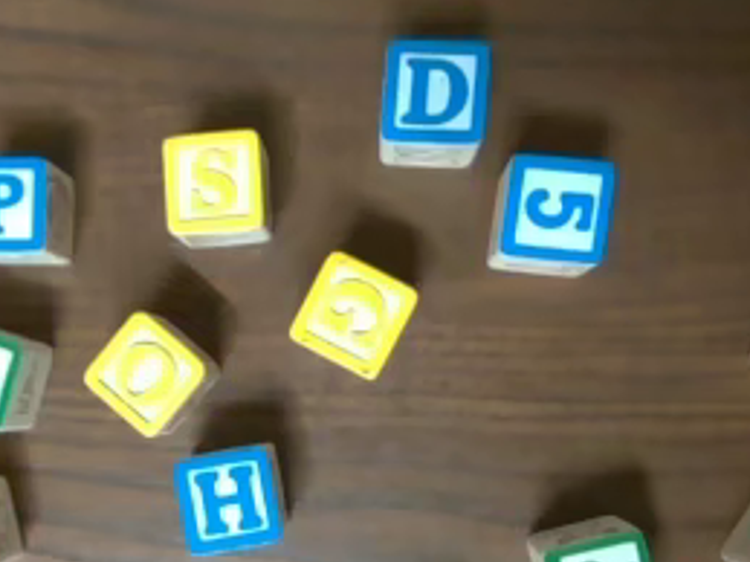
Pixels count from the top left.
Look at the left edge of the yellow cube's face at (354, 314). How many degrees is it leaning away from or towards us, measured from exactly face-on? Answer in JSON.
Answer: {"direction": "away", "degrees": 1}
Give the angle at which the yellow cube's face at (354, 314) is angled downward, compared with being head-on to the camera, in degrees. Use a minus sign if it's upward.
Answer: -5
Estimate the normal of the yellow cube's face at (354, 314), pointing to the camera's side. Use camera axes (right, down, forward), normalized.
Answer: (0.00, -0.11, -0.99)
